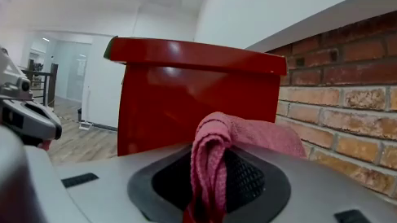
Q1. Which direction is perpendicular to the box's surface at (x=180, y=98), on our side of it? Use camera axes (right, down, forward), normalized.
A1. [0.13, 0.23, -0.97]

